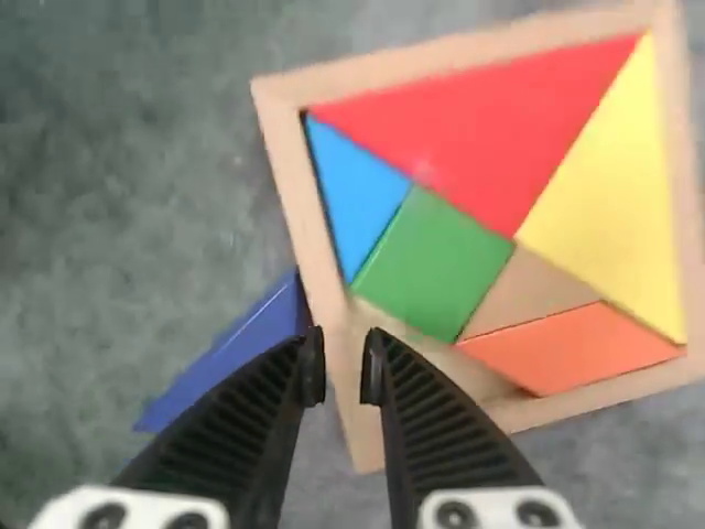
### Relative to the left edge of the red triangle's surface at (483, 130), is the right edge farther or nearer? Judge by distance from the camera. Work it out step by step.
Normal (right, down, forward): (0.10, 0.19, -0.98)
Result: farther

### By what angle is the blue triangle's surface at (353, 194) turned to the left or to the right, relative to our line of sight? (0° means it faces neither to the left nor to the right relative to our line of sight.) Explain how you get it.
Normal (right, down, forward): (0.09, 0.22, -0.97)
Result: 5° right

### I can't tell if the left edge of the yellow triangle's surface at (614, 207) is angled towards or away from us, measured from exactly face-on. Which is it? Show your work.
Normal (right, down, forward): (0.09, 0.19, -0.98)
Result: towards

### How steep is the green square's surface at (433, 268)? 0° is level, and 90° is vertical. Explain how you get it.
Normal (right, down, forward): (0.10, 0.20, -0.97)
Up: (0.03, 0.19, -0.98)
Result: 4°

